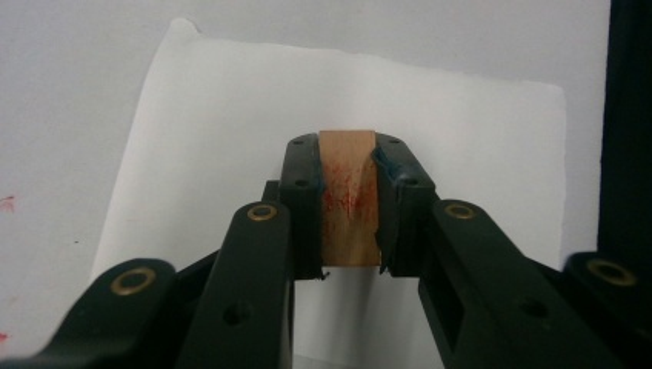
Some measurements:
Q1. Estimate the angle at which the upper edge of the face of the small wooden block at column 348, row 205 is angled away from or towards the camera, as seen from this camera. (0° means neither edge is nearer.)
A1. 0°

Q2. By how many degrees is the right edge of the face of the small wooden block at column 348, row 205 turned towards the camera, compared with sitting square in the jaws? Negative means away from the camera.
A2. 2

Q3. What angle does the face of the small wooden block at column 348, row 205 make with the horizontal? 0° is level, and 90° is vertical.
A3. 5°

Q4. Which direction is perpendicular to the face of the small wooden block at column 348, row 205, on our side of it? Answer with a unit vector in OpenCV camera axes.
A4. x=-0.03, y=-0.07, z=-1.00

